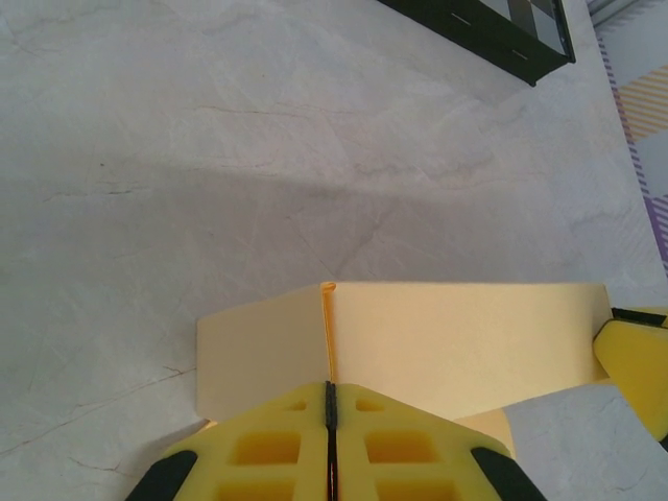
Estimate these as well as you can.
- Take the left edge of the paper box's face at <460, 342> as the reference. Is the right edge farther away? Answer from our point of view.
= Yep.
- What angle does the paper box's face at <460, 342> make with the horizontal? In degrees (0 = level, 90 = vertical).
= 3 deg.
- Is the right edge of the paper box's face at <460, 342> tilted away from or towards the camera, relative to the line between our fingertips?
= Away from the camera.
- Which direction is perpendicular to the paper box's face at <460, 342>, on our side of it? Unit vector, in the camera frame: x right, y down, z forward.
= (0.54, -0.20, -0.82)
